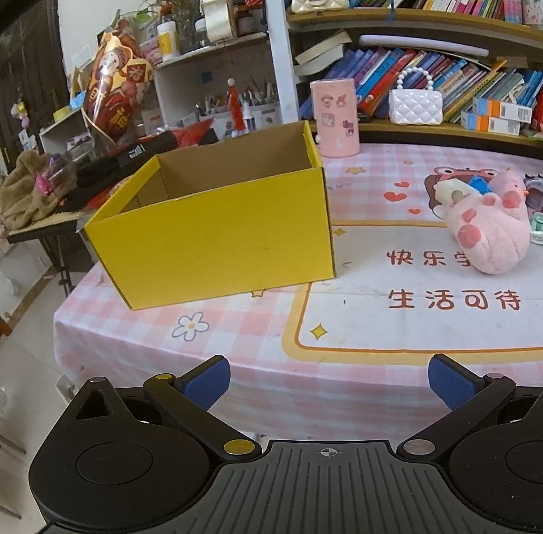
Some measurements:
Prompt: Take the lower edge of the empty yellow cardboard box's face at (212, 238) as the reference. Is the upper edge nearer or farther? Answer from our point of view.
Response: nearer

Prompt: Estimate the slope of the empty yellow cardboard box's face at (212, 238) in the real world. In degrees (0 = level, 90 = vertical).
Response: 89 deg

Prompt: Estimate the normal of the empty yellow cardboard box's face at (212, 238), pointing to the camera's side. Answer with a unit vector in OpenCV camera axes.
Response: (-0.01, 0.62, -0.78)

